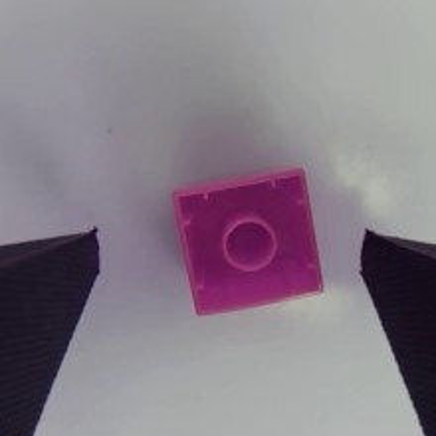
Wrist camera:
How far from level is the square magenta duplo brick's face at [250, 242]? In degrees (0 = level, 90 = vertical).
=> 3°
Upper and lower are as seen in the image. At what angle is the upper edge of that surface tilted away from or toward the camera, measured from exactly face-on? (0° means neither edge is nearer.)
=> 12° toward
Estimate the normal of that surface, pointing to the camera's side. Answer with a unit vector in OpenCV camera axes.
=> (-0.06, 0.16, -0.99)
